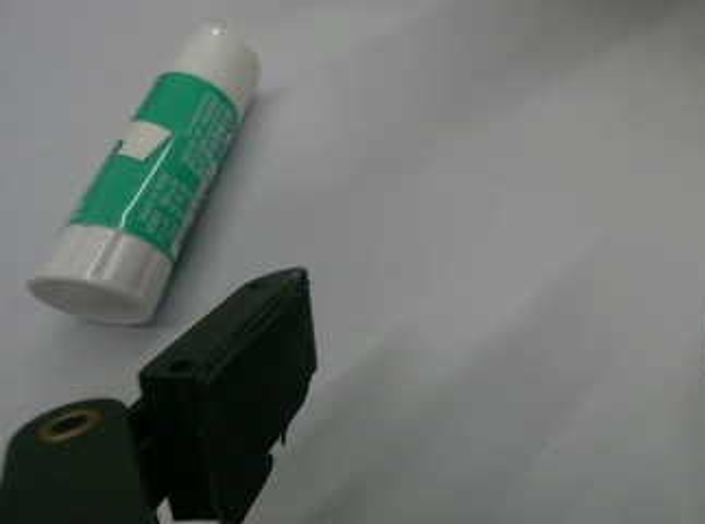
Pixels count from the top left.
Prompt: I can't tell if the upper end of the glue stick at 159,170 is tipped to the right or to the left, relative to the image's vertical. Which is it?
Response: Right

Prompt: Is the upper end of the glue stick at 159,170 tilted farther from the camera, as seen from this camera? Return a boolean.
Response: True

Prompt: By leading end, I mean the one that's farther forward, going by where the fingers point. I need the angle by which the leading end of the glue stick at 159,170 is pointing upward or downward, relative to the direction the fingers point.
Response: 41° up

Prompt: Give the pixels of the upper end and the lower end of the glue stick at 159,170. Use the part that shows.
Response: 233,34 and 79,316

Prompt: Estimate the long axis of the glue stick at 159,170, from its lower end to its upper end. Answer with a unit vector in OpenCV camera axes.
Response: (0.19, -0.85, 0.49)

